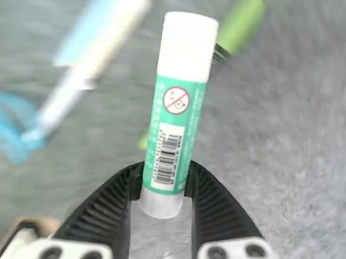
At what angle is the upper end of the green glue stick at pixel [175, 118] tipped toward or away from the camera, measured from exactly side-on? toward by 21 degrees
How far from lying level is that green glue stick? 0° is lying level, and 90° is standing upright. 3 degrees
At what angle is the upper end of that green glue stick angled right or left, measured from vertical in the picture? right by 9 degrees
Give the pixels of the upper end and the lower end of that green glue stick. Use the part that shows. [192, 13] and [160, 218]
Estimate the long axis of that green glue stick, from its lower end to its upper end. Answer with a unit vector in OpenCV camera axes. [0.14, -0.93, -0.35]
